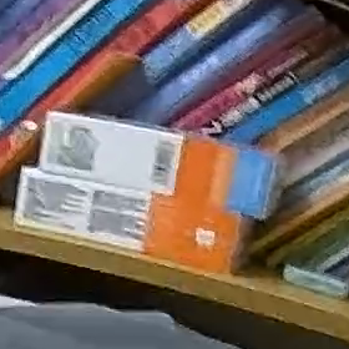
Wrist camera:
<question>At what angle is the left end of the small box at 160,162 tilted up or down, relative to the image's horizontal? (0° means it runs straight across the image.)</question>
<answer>12° up</answer>
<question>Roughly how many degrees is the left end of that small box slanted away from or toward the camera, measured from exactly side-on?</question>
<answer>16° away</answer>
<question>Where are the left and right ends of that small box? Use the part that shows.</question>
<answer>41,140 and 277,190</answer>
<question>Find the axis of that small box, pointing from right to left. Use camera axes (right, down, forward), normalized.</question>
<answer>[-0.94, -0.21, 0.26]</answer>
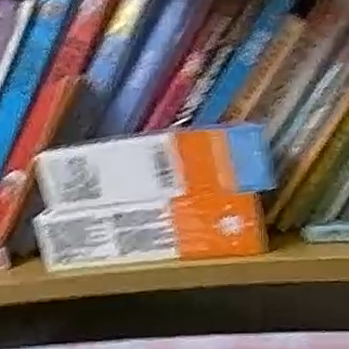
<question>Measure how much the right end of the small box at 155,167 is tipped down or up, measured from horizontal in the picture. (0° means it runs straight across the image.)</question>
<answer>7° up</answer>
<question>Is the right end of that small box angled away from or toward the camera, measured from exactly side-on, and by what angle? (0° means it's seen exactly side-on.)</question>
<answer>8° toward</answer>
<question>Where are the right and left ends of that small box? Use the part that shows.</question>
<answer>272,156 and 38,185</answer>
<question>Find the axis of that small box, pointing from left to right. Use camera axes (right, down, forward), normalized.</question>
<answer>[0.98, -0.17, -0.11]</answer>
